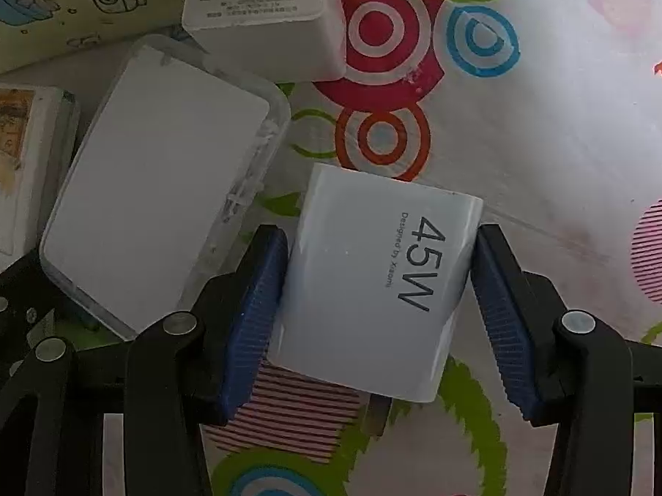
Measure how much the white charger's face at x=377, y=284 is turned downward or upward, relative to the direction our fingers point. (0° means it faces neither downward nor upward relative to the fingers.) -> Up by 27°
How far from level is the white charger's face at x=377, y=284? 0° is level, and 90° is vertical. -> 3°
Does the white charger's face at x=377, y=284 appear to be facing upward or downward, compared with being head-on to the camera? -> Down
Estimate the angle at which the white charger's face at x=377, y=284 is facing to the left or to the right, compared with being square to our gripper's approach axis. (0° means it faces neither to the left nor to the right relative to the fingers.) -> Left by 2°
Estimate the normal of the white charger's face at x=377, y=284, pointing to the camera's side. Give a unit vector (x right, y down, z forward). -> (-0.13, 0.07, -0.99)
